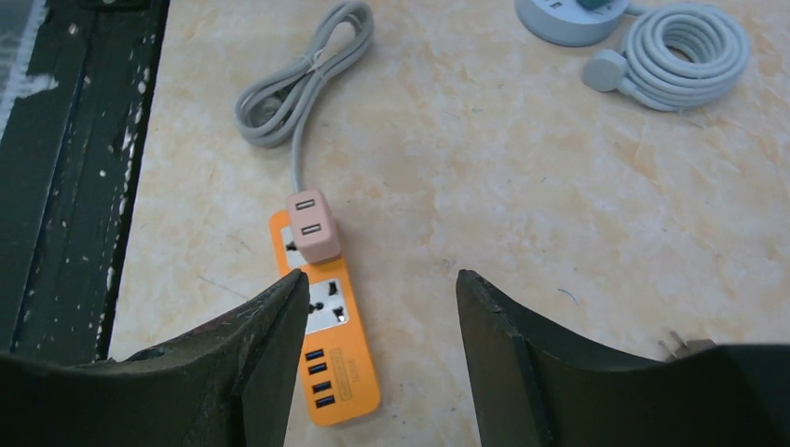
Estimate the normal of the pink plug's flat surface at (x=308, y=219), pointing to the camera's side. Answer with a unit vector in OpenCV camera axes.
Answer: (-0.02, -0.34, -0.94)
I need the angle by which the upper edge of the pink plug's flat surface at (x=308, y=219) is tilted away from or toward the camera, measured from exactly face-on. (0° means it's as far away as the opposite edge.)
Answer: 21° away
